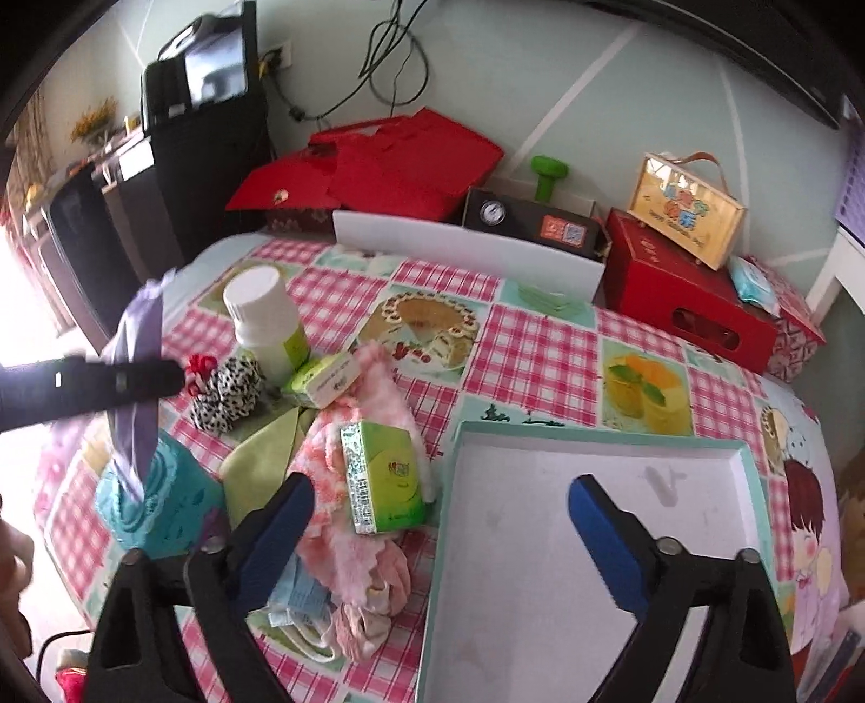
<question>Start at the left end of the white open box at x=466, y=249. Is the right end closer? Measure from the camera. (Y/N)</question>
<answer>Y</answer>
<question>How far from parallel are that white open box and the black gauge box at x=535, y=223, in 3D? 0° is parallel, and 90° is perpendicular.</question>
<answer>9°.</answer>
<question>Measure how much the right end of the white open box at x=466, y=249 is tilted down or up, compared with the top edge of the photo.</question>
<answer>13° down.</answer>
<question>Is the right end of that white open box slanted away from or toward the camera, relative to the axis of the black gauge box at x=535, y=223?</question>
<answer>Toward the camera.</answer>
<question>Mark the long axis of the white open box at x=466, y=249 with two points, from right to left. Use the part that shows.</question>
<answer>x=599, y=287 and x=331, y=227</answer>
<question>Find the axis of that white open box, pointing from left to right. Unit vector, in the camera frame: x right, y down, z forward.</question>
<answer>(0.93, 0.28, -0.24)</answer>
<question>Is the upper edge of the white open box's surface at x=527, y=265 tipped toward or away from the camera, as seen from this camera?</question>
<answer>Toward the camera.</answer>
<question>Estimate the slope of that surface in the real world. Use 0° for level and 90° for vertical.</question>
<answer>77°.</answer>
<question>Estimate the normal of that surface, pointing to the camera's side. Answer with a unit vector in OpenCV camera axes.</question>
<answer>(-0.32, 0.50, -0.80)</answer>
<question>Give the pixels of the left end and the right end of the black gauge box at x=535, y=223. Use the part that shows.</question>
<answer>x=464, y=206 and x=604, y=245</answer>
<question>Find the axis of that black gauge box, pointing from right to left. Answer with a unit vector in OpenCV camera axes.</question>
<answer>(-0.97, -0.23, 0.09)</answer>
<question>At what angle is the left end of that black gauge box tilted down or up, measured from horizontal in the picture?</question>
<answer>16° up.</answer>
